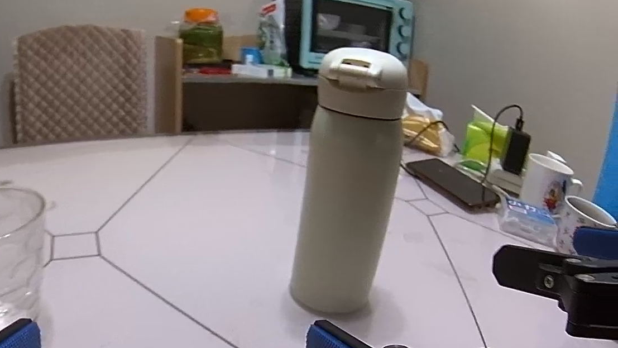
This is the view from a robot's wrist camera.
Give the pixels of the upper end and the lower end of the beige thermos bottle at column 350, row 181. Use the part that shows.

column 366, row 48 and column 323, row 313

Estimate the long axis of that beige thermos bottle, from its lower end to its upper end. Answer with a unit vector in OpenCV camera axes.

(0.12, -0.94, -0.32)

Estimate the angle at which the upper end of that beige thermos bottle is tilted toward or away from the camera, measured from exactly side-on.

21° toward

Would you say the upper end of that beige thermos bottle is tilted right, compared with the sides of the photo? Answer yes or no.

yes

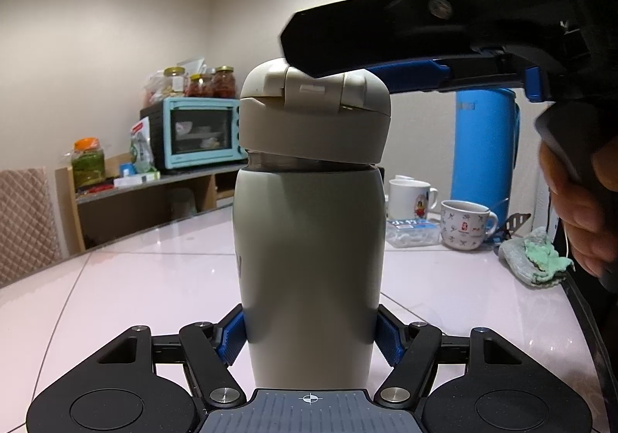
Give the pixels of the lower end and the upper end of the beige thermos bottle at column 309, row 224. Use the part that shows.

column 302, row 390 and column 317, row 59

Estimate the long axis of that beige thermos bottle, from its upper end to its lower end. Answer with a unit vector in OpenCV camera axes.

(-0.04, 0.98, 0.18)

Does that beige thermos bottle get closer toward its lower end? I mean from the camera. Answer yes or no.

no

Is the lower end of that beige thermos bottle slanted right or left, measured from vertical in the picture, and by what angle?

2° left

